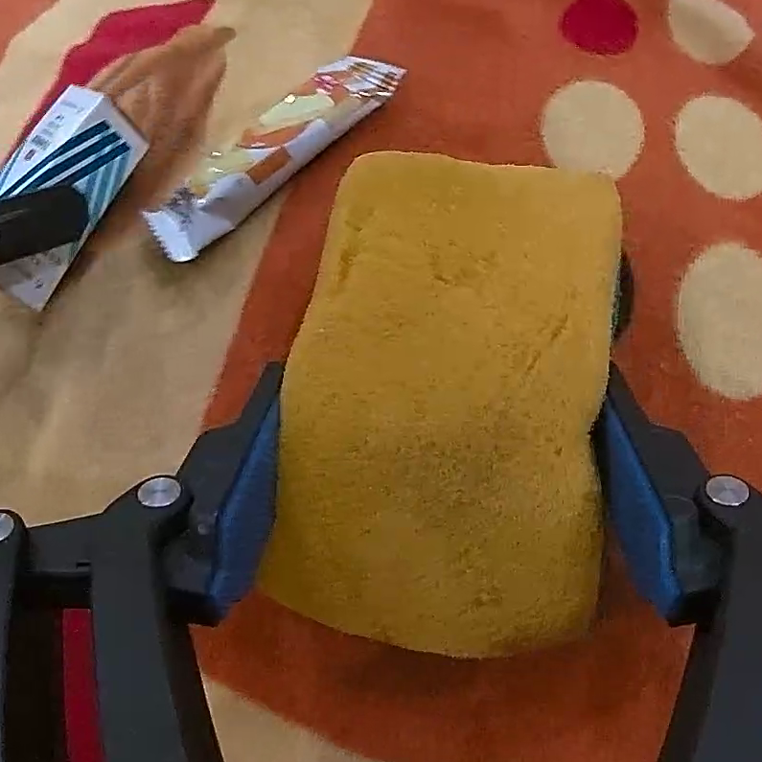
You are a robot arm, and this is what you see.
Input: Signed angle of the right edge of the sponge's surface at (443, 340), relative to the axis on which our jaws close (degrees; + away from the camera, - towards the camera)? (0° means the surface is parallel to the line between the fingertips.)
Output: -7
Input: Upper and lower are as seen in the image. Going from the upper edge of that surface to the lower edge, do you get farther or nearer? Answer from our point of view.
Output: Nearer.
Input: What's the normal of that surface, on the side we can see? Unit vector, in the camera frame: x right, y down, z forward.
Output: x=-0.19, y=-0.33, z=-0.92
